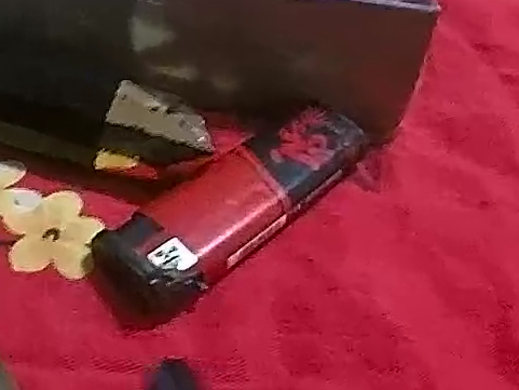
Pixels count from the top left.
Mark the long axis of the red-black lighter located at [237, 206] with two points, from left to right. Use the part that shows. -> [115, 291] and [354, 117]
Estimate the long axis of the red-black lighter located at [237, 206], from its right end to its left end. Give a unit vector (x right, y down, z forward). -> [-0.63, 0.45, -0.63]
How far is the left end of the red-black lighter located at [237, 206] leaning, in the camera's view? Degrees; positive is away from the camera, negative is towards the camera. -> -39
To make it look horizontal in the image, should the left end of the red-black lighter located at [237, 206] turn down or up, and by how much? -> Turn it 36° up.
